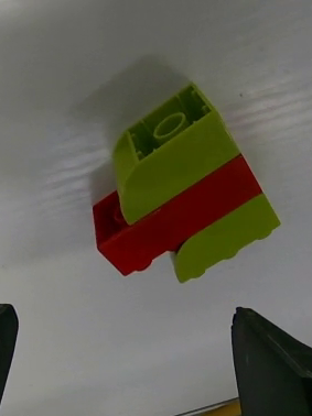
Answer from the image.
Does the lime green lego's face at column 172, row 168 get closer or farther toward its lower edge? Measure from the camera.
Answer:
farther
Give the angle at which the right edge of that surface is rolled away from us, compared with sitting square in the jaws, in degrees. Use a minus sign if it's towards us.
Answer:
7
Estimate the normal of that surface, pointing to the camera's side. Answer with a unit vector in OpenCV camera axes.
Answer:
[0.16, 0.50, -0.85]
